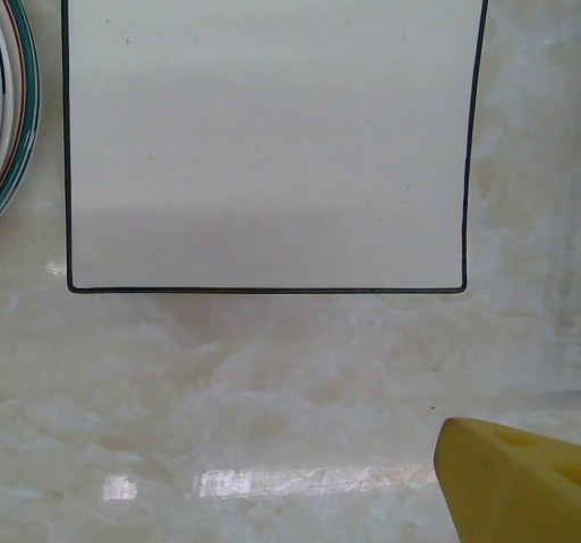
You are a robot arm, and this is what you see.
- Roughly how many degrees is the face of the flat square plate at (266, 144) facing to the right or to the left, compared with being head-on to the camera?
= 9 degrees right
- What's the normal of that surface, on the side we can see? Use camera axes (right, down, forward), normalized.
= (0.21, 0.13, -0.97)
